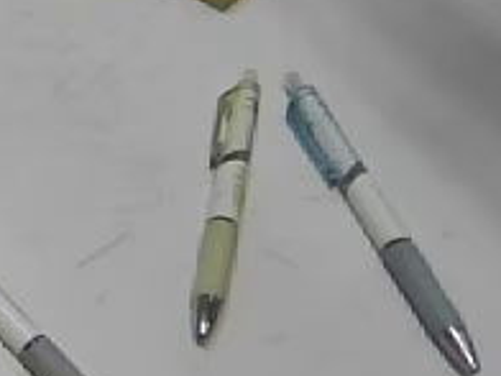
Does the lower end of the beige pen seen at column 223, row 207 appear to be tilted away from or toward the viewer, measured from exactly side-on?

Toward the viewer

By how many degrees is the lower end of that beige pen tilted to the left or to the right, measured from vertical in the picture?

8 degrees to the left

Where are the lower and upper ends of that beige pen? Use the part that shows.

column 203, row 344 and column 244, row 69

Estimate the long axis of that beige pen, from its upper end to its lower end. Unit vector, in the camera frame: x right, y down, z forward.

x=-0.08, y=0.65, z=-0.75

